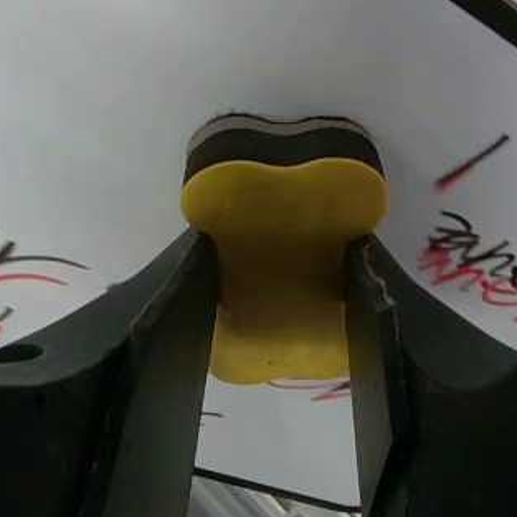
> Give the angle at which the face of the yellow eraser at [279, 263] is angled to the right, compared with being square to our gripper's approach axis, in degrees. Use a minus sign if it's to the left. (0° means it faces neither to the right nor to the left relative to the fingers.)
4
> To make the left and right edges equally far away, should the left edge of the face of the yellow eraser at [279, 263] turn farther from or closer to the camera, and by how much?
turn it 2 degrees farther from the camera
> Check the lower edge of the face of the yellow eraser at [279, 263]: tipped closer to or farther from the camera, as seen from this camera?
farther from the camera
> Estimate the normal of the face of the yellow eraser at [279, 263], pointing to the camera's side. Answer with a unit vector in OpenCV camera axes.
(0.00, 0.68, -0.74)
